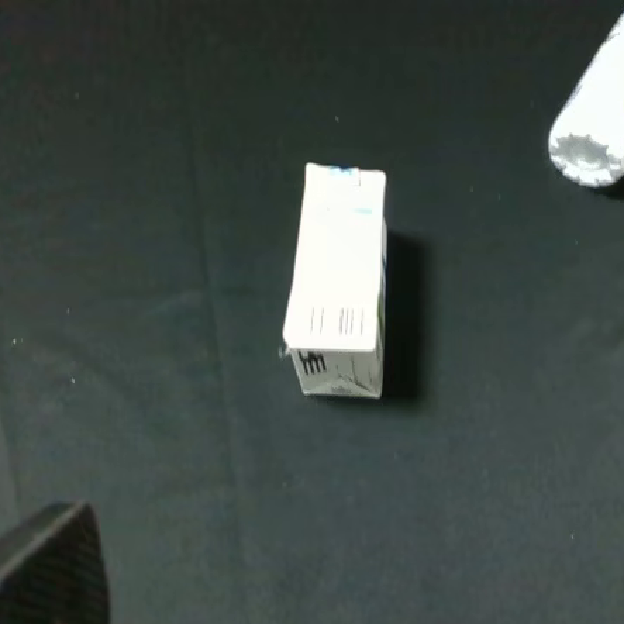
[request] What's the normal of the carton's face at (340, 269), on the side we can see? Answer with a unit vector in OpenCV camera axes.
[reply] (-0.10, -0.45, -0.89)
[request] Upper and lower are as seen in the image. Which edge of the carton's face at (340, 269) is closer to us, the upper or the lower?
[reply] Lower
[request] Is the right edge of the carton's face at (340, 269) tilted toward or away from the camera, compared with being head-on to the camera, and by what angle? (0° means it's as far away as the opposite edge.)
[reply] Toward by 5°
